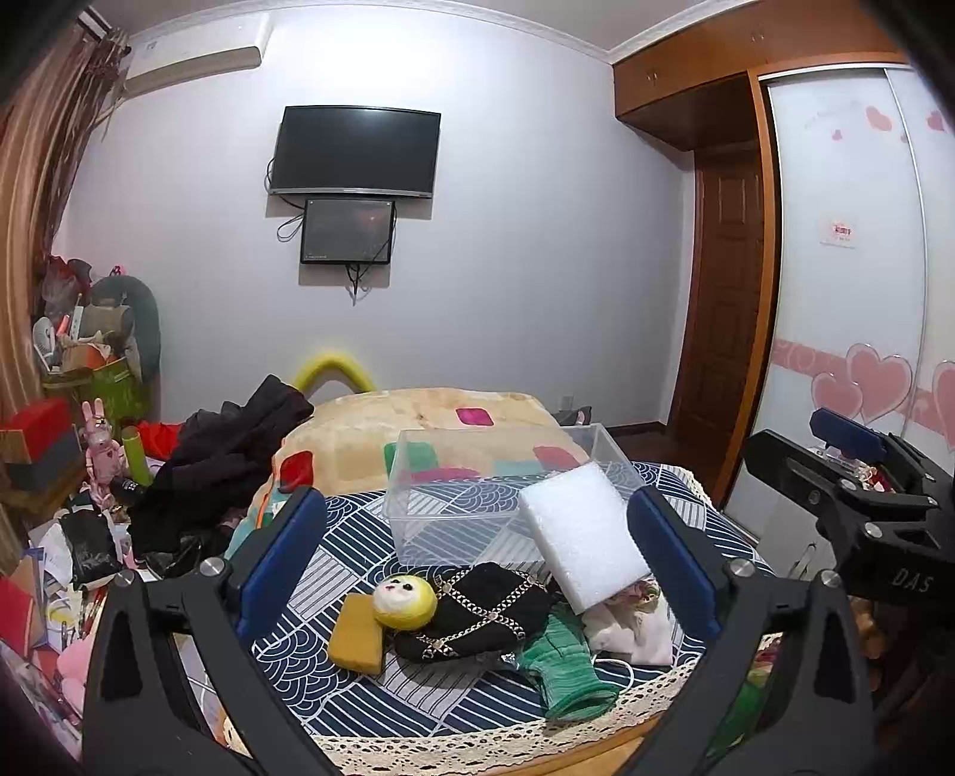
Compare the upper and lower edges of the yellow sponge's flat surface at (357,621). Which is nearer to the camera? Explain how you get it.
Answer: Normal (right, down, forward): [0.02, -0.93, -0.37]
Result: Lower.
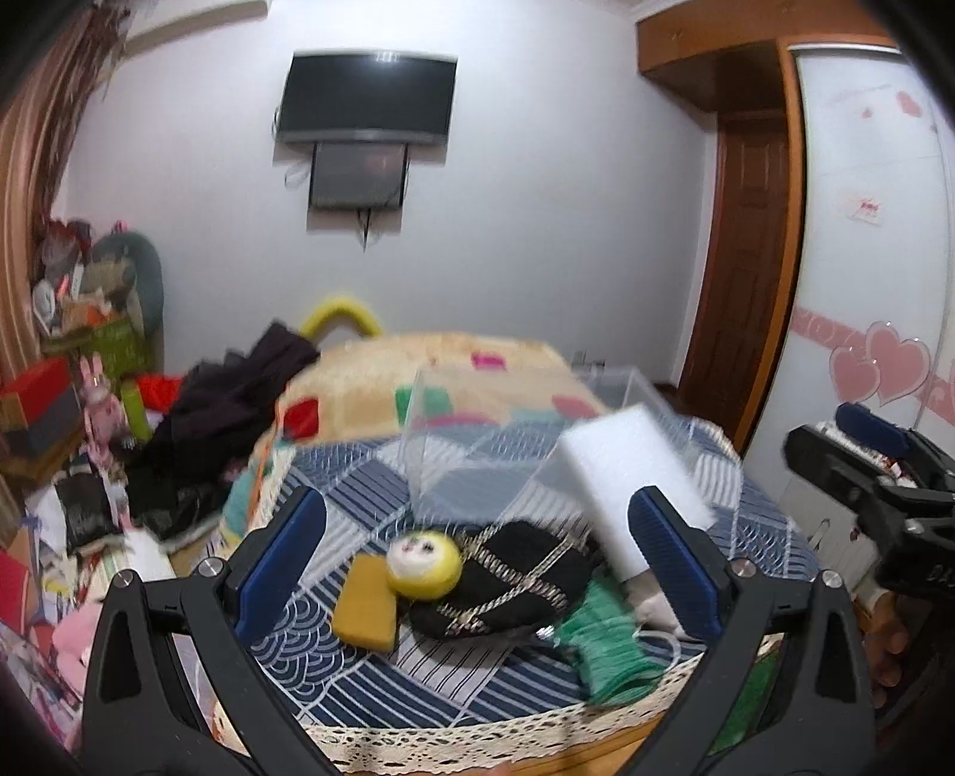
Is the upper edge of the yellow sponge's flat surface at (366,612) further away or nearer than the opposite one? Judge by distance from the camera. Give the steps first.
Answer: Normal (right, down, forward): [0.04, -0.87, -0.50]
Result: Further away.
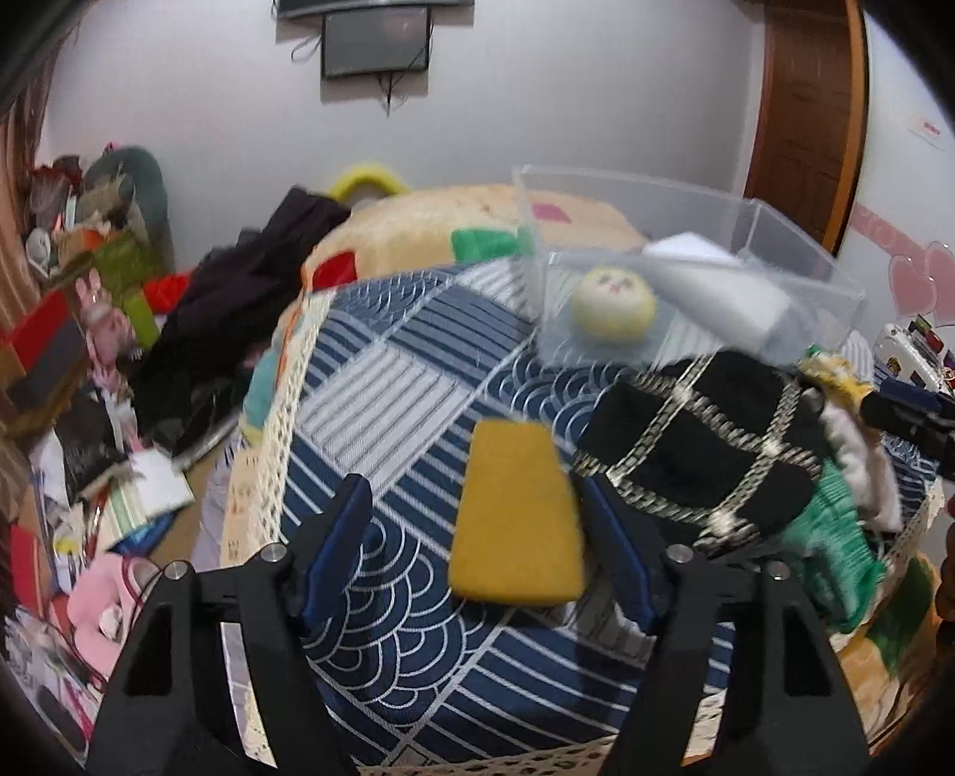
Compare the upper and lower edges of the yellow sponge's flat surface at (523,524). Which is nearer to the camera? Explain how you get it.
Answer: Normal (right, down, forward): [-0.03, -0.66, -0.75]
Result: Lower.
